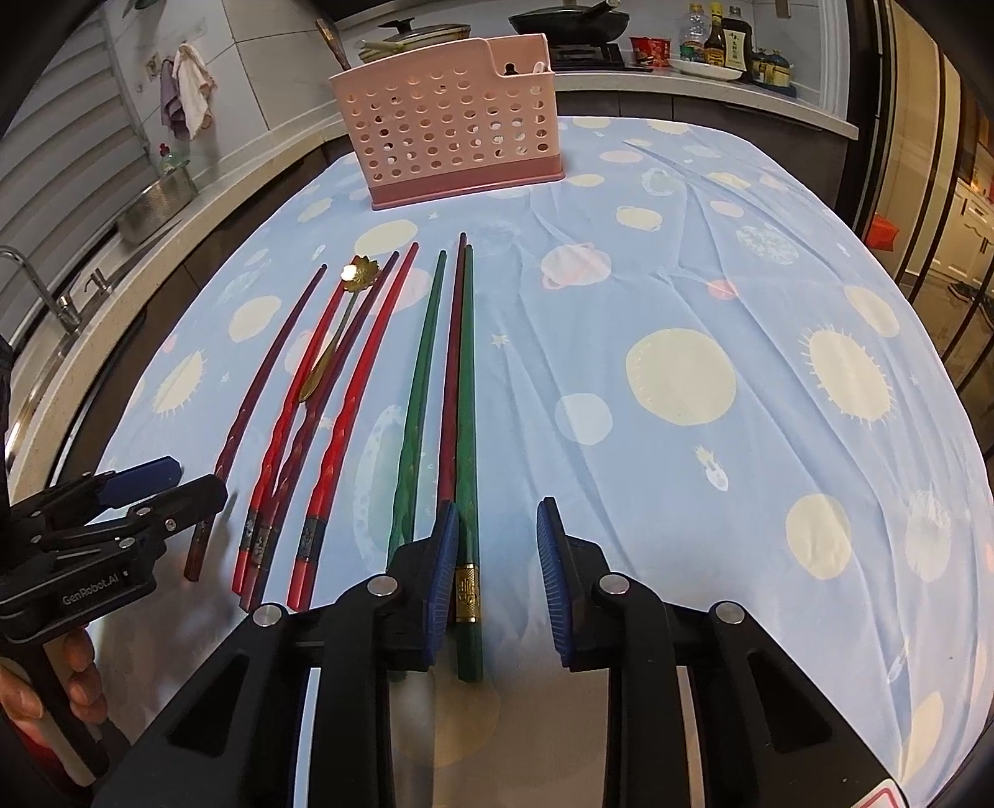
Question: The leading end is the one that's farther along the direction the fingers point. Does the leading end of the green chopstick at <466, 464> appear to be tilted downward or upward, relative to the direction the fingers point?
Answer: upward

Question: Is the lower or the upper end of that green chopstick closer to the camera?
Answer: the lower end

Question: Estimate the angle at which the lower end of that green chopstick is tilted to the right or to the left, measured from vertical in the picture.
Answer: 0°

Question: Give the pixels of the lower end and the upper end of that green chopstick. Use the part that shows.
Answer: <471, 682> and <469, 245>

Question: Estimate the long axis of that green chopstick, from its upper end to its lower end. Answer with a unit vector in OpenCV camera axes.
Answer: (0.04, 0.79, -0.61)

